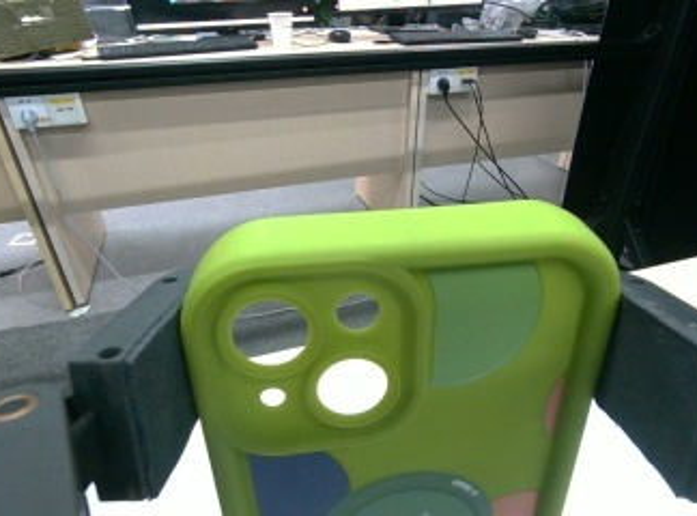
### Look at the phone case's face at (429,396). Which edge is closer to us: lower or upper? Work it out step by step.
Normal (right, down, forward): x=0.07, y=0.35, z=-0.94
Result: Upper

